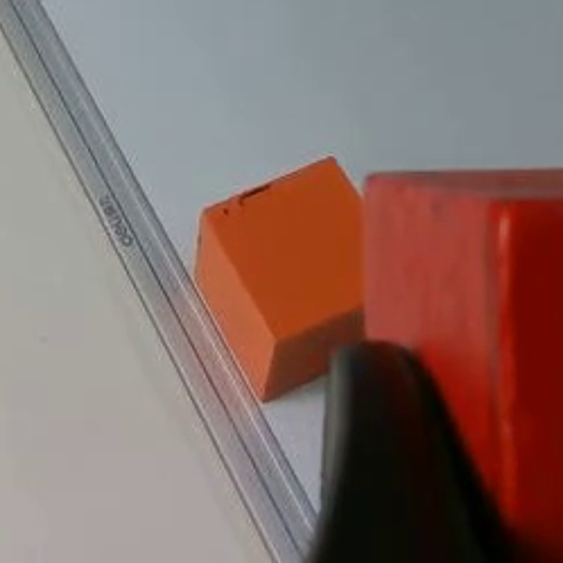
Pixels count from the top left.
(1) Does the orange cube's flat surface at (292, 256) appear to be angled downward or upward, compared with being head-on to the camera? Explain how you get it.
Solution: Normal (right, down, forward): [0.08, -0.43, -0.90]
Result: upward
